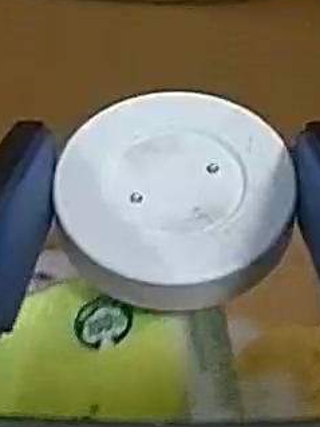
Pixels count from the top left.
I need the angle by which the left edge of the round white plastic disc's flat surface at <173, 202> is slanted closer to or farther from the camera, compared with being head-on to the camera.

Closer by 1°

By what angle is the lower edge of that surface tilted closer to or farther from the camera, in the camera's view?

Closer by 32°

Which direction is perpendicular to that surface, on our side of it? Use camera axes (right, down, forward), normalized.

[0.01, -0.52, -0.85]

